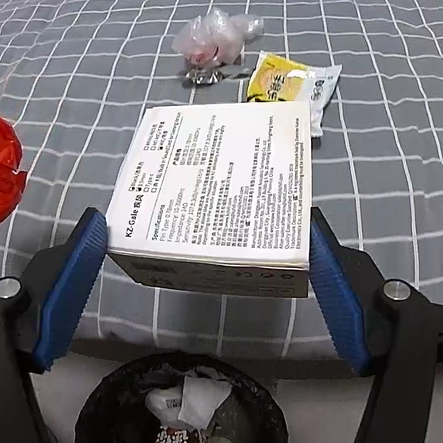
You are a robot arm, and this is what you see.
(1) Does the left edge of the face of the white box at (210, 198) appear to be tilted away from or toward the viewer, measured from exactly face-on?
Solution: Away from the viewer.
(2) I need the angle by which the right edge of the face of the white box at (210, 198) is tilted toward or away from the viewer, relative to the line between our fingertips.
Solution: Toward the viewer by 10°.
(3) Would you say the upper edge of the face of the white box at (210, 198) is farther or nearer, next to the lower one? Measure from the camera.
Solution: Farther.
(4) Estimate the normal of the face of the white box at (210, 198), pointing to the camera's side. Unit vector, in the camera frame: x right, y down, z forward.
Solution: [-0.14, -0.43, -0.89]
